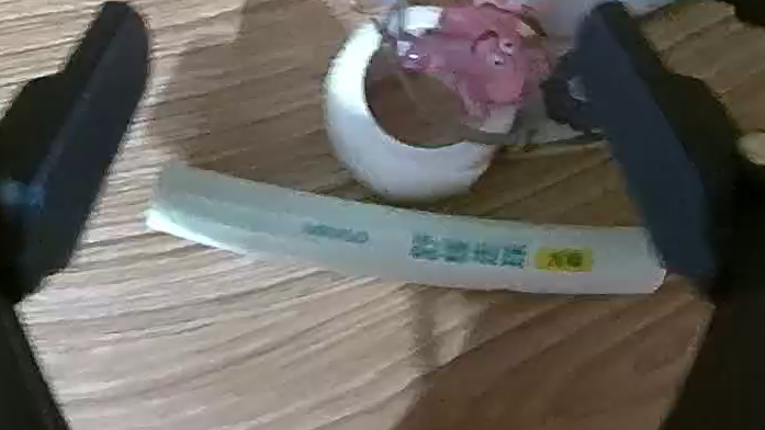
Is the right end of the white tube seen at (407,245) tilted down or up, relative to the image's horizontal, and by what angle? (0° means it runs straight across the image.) 8° down
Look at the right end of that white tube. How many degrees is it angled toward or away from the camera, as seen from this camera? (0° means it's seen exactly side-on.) 7° away from the camera
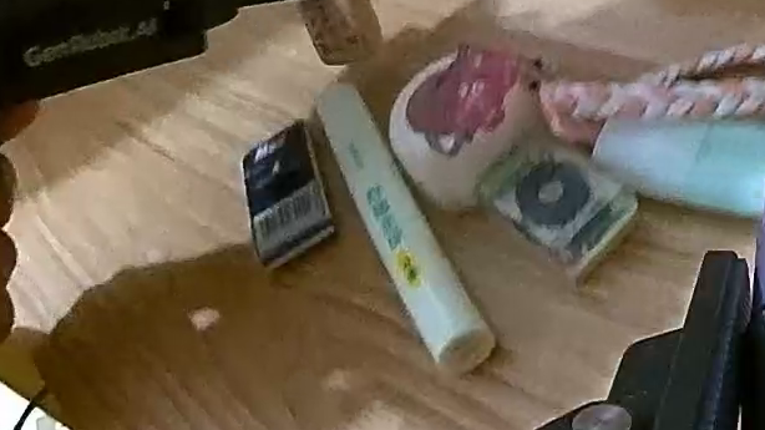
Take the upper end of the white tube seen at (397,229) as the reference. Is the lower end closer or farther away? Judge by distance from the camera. closer
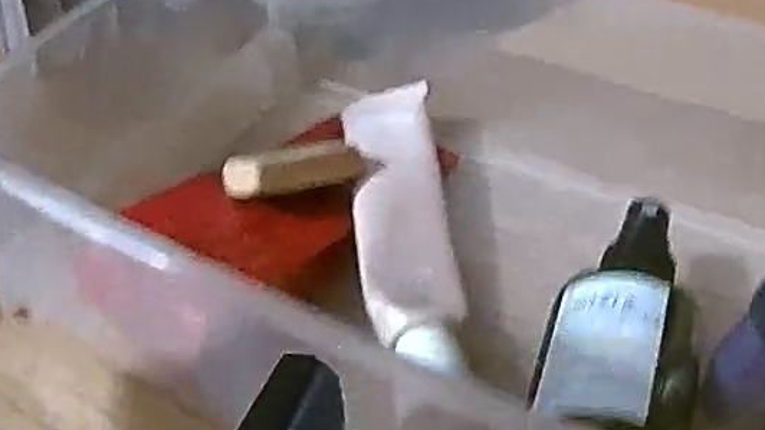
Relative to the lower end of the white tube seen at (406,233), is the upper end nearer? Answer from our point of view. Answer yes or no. no
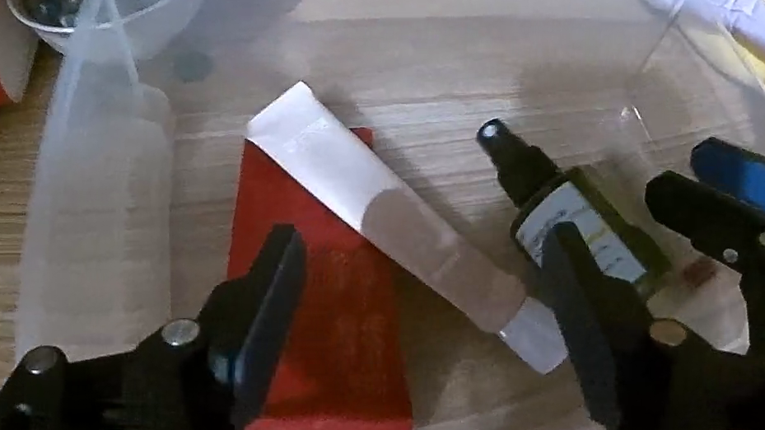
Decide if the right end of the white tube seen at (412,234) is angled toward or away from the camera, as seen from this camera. toward the camera
